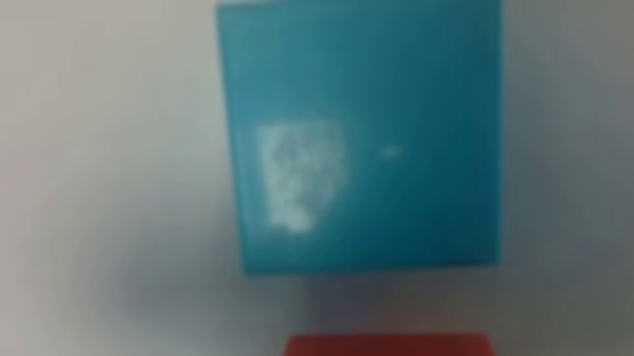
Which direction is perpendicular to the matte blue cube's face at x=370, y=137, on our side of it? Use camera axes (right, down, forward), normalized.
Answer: (-0.09, 0.14, -0.99)
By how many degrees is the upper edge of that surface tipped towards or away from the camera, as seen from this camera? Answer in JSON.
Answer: {"direction": "towards", "degrees": 5}
